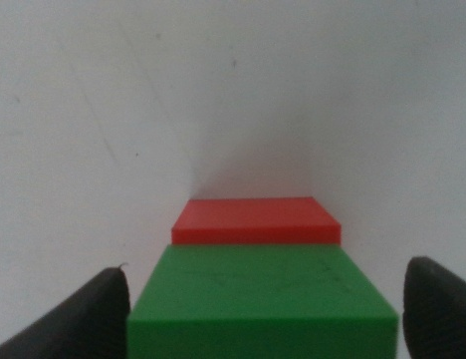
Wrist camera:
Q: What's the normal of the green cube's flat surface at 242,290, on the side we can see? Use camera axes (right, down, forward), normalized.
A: x=0.06, y=-0.99, z=-0.14
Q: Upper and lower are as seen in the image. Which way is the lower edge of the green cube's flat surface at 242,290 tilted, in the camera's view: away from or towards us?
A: towards
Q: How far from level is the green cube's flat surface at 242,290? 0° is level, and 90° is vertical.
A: 90°
